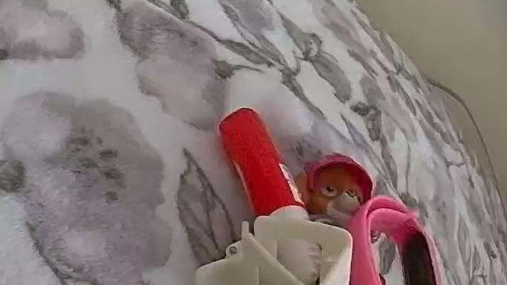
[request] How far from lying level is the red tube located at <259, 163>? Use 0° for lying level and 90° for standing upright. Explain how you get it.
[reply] Ends: upper <233, 112>; lower <282, 216>
Axis, lower to upper (right, down, forward): [-0.33, -0.70, 0.63]
Up: [0.63, -0.49, -0.60]
Result: 14°
